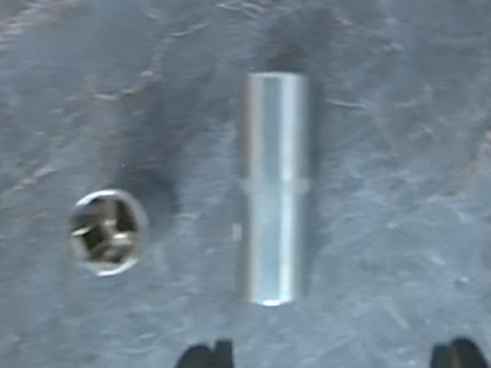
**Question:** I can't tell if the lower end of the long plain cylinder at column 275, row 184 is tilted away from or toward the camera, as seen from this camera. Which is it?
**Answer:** away

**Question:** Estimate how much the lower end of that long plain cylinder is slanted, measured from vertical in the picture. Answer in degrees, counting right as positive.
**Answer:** 0

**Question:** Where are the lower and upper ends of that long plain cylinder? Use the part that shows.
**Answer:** column 275, row 305 and column 275, row 73

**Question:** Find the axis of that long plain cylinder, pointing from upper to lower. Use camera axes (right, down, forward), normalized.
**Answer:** x=0.01, y=0.99, z=0.17

